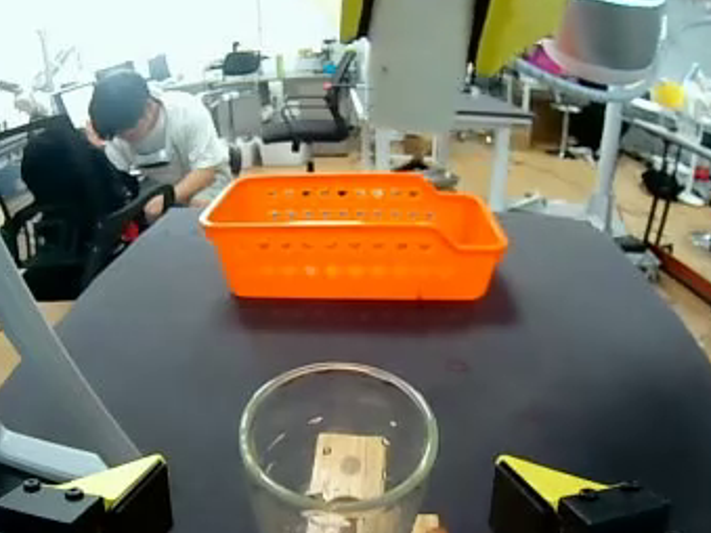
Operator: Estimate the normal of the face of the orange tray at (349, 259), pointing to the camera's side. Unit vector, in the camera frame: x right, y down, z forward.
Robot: [-0.04, 0.63, -0.77]
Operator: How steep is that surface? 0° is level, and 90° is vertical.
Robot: 80°
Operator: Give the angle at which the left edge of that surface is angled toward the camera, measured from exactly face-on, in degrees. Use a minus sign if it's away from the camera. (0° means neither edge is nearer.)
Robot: -3
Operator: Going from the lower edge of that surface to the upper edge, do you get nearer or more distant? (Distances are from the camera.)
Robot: nearer
